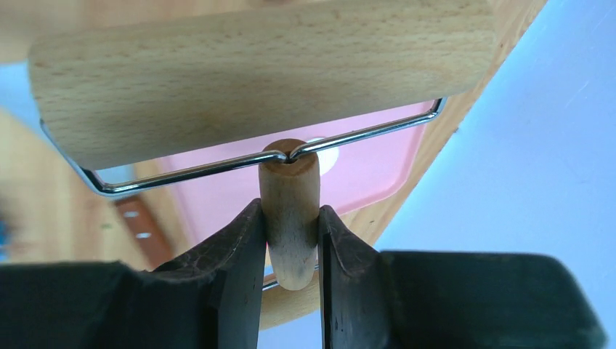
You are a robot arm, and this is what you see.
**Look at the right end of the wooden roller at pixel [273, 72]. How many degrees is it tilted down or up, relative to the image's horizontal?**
Up by 8 degrees.

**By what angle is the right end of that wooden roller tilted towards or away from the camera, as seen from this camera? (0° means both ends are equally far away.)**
Away by 10 degrees.

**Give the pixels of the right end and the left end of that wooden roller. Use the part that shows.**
[494, 42] and [37, 106]

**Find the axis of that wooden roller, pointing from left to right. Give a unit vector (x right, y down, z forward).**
(0.97, -0.19, 0.16)

